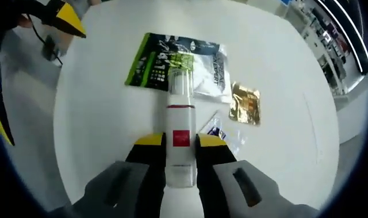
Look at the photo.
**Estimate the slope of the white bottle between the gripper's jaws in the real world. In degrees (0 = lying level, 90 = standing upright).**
3°.

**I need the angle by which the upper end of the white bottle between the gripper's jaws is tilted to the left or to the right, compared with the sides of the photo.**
0°.

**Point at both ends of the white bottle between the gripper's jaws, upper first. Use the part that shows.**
(181, 69) and (180, 187)

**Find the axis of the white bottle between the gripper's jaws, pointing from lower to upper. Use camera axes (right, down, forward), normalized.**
(0.00, -0.98, 0.21)

